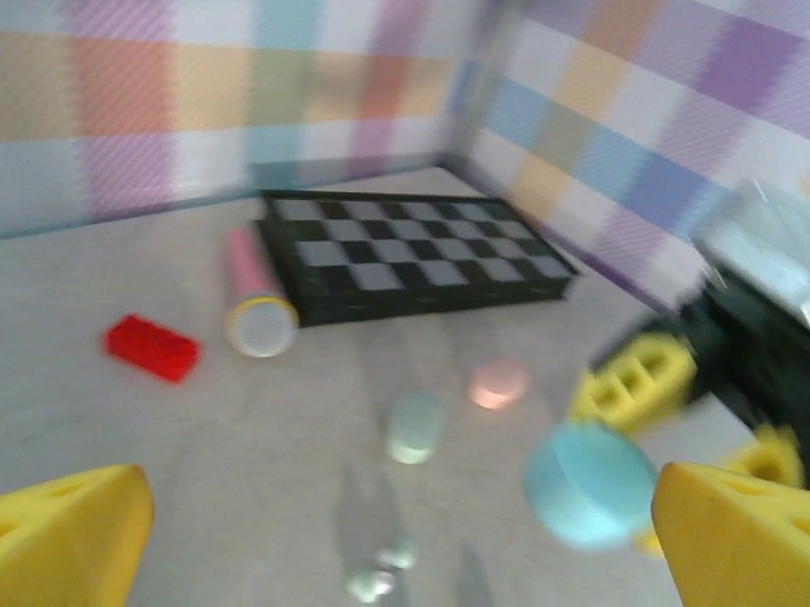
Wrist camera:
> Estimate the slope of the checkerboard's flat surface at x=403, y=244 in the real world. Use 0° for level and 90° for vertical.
1 deg
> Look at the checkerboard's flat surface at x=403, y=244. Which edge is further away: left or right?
right
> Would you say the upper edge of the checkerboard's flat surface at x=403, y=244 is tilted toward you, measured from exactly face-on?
no
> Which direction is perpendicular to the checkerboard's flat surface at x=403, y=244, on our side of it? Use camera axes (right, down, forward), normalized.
(0.29, -0.75, -0.60)
